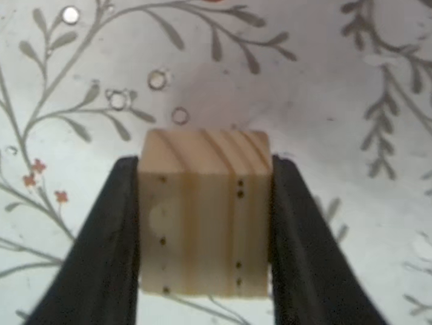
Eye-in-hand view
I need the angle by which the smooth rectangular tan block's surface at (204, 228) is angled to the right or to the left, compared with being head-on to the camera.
right by 1 degree
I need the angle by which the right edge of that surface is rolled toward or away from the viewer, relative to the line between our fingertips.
away by 1 degree
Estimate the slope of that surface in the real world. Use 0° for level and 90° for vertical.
7 degrees
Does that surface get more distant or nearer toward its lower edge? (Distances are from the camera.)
more distant
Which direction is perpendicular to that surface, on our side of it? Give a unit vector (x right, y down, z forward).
[0.04, 0.51, -0.86]
